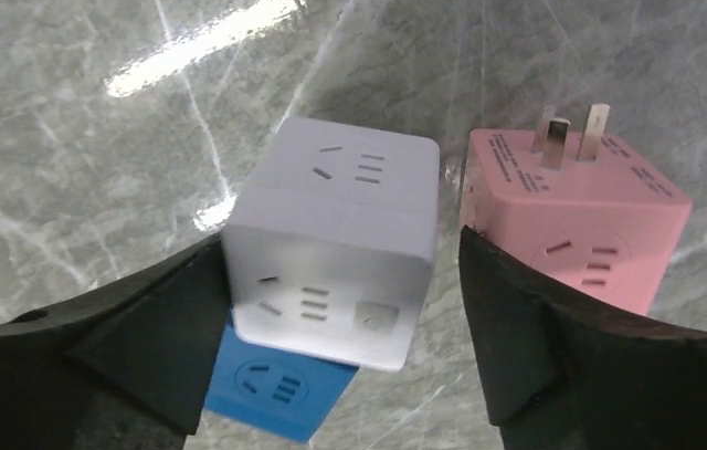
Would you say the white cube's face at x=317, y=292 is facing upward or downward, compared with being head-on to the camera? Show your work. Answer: Normal (right, down, forward): x=-0.19, y=0.63, z=-0.76
Result: Downward.
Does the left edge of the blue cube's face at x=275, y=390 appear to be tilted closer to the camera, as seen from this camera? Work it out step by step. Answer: Normal (right, down, forward): x=-0.10, y=0.56, z=-0.82
Result: Nope.
